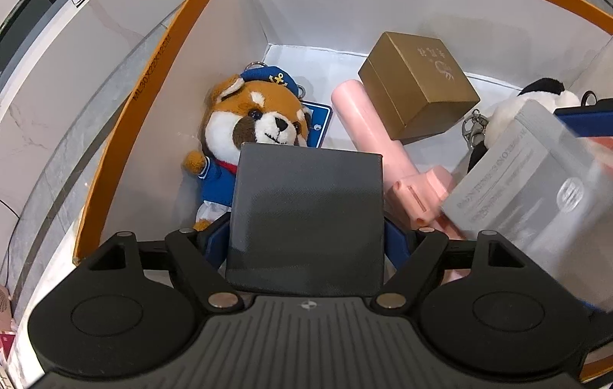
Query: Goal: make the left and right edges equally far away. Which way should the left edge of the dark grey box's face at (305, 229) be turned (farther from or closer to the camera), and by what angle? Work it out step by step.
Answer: Normal (right, down, forward): (0.03, -0.32, -0.95)
Result: Turn it farther from the camera by 2°.
